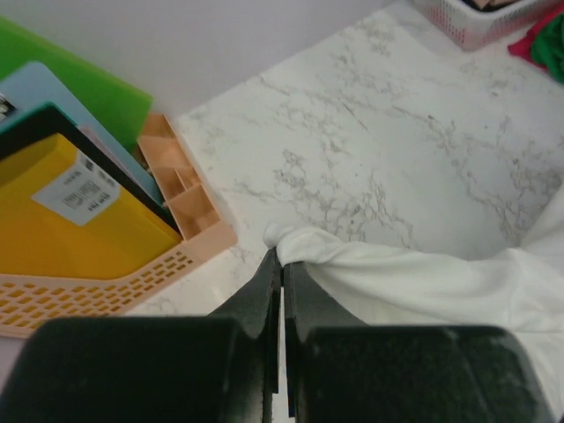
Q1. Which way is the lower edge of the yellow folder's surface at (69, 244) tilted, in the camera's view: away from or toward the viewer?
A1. away from the viewer

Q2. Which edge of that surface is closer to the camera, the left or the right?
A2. the left edge

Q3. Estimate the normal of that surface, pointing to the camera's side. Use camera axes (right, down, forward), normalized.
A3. [0.56, 0.69, -0.46]

